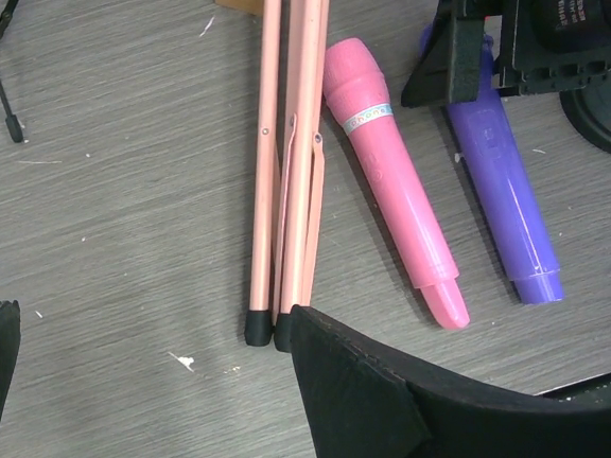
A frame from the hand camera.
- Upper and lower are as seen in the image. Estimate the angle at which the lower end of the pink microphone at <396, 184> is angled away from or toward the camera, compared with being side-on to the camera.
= 7 degrees toward the camera.
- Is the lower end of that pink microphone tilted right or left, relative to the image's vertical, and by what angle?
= 24 degrees right.
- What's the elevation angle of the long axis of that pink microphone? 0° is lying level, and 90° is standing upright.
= 3 degrees.
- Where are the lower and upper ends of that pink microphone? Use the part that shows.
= <458, 328> and <334, 45>
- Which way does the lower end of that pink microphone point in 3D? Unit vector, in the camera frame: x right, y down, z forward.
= (0.36, 0.93, -0.09)
